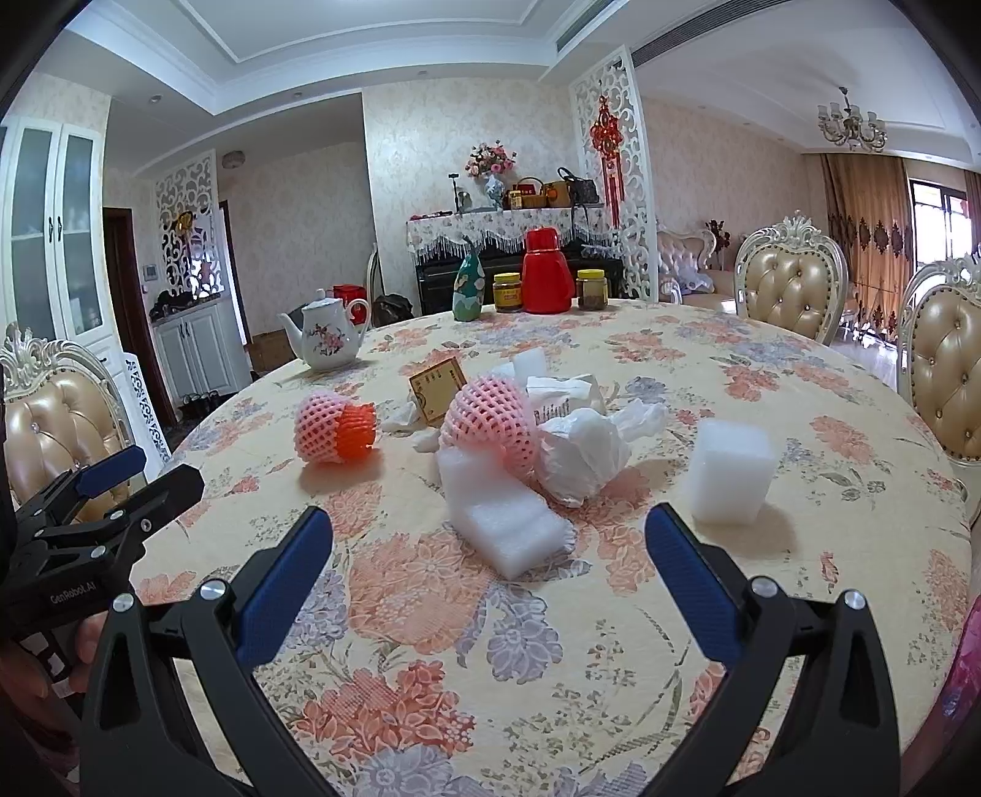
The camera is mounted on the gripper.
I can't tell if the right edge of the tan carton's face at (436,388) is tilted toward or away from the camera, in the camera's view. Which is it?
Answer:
Toward
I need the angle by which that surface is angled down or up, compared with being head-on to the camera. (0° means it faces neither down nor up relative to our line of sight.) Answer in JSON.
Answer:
{"direction": "up", "degrees": 7}
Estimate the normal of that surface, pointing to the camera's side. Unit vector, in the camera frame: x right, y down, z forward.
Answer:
(-0.14, -0.10, -0.99)
